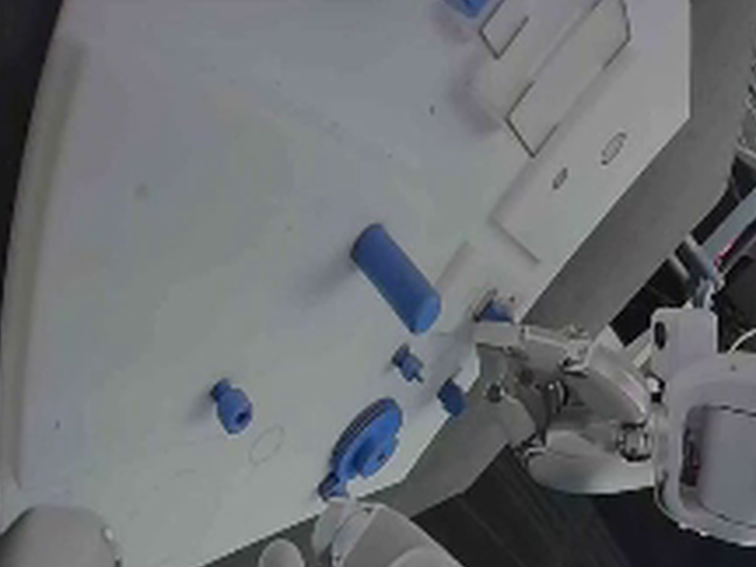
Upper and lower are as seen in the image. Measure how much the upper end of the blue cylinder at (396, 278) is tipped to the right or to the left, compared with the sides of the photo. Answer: 39 deg left
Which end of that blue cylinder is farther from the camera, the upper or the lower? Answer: upper
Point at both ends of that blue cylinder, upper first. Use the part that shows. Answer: (360, 235) and (431, 323)
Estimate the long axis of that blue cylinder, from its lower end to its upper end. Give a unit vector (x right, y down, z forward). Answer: [-0.62, -0.63, 0.47]
